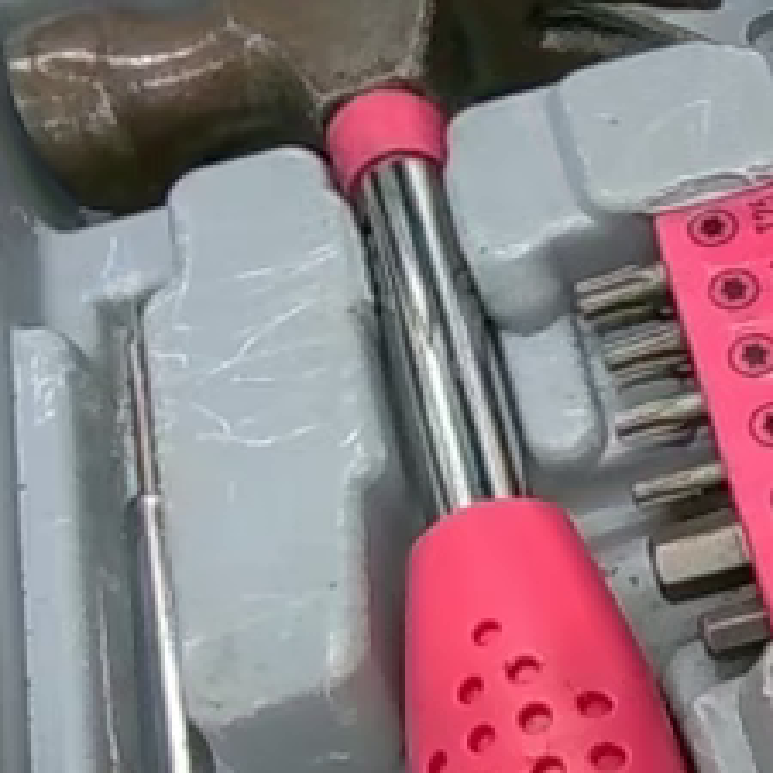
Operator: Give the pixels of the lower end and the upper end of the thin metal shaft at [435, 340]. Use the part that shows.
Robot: [479, 509] and [389, 159]
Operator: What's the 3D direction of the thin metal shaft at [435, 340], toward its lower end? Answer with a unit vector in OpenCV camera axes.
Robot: x=0.16, y=0.79, z=-0.59
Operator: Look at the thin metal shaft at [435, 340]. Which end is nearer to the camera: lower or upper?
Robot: the lower end
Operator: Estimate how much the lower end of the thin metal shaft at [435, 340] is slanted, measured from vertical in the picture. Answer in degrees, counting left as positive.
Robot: -14
